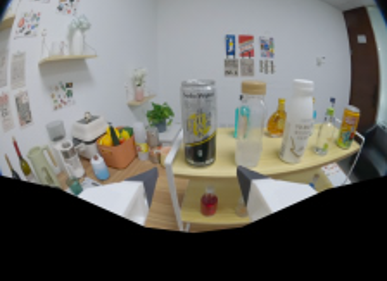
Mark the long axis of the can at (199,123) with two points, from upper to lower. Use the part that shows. (198,79) and (200,166)
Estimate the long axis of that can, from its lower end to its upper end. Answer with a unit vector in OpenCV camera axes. x=-0.03, y=-0.87, z=-0.49
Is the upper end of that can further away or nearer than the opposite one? Nearer
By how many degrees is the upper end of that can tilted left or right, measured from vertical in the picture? 1 deg left
